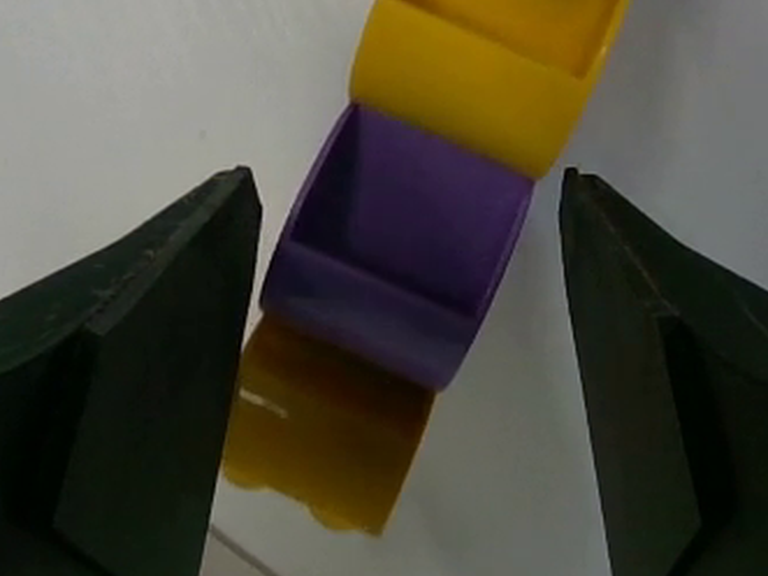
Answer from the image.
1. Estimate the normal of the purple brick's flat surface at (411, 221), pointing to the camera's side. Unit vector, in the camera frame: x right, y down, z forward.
x=-0.10, y=0.16, z=-0.98
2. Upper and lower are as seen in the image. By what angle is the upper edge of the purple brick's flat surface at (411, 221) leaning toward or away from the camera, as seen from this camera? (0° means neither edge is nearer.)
5° toward the camera
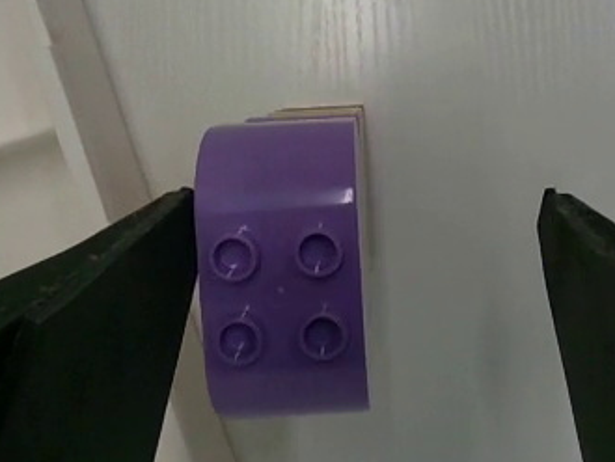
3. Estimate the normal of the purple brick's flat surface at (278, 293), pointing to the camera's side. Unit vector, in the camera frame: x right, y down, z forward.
x=-0.08, y=0.22, z=-0.97
